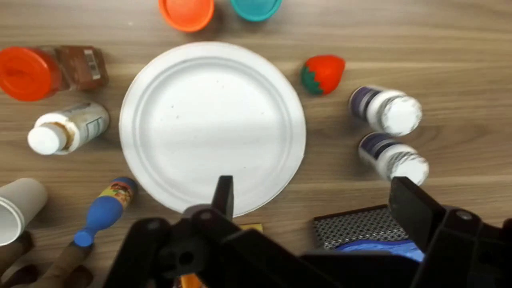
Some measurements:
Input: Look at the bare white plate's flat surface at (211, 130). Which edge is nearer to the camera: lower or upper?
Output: The upper edge
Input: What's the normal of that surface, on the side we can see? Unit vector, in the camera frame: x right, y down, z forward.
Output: (0.06, 0.31, -0.95)
